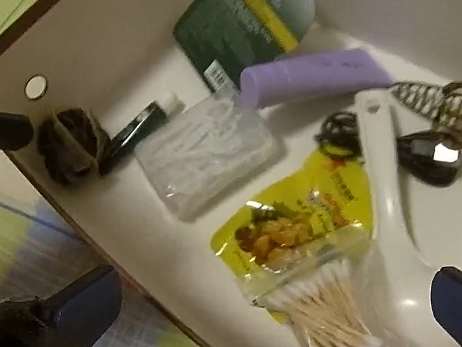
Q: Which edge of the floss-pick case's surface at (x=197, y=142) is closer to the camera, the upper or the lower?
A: Lower
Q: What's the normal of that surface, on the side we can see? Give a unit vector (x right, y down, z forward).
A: (-0.23, -0.42, -0.88)
